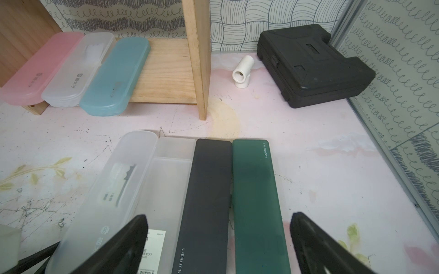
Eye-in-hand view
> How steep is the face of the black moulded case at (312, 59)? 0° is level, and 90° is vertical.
1°.
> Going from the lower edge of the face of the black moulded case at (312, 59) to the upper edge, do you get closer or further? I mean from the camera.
Further.
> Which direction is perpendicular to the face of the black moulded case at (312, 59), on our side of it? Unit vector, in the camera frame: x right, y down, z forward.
[0.00, -0.53, -0.85]
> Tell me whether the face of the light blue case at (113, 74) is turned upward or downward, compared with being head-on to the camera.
Upward.
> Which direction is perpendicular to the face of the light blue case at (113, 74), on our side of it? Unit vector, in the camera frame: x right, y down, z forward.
[-0.01, -0.54, -0.84]
